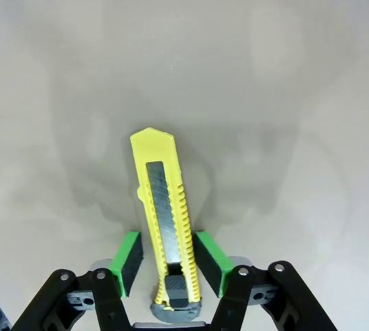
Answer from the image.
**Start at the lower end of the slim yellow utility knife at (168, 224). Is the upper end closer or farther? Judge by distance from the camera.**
Closer.

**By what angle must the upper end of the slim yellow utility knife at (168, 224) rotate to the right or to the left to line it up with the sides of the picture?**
Turn it 9° right.

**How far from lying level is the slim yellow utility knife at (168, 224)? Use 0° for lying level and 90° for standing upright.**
3°.

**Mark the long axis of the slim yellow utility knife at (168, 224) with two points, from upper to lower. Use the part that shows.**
(153, 127) and (184, 321)

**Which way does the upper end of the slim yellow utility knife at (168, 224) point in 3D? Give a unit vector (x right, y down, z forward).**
x=-0.13, y=-0.96, z=-0.23

